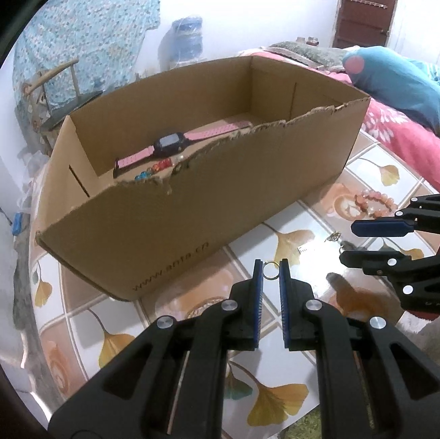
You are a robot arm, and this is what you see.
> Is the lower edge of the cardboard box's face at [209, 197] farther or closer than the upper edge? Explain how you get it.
Normal (right, down, forward): x=0.53, y=0.68, z=-0.51
Result: Farther.
